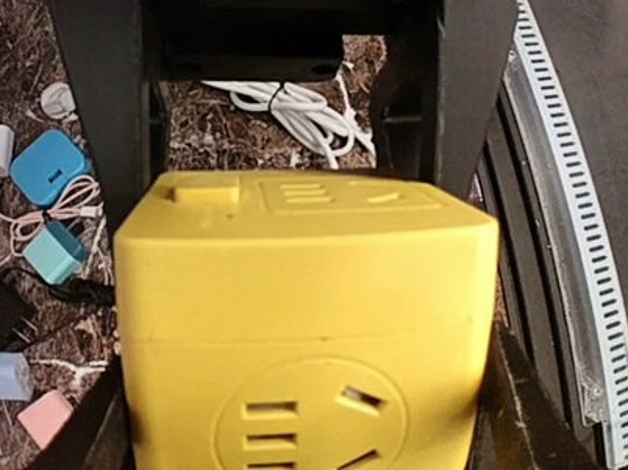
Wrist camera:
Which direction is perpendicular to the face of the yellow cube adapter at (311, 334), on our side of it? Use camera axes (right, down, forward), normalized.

x=0.16, y=0.28, z=-0.95

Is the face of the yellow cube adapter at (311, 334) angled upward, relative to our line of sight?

no

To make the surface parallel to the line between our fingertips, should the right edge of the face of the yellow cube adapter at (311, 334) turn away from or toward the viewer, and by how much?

turn it toward the viewer by 4 degrees

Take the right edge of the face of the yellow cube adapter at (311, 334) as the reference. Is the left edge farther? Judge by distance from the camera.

no

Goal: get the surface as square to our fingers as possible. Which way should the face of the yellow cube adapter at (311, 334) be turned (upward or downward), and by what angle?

turn it downward by 22 degrees

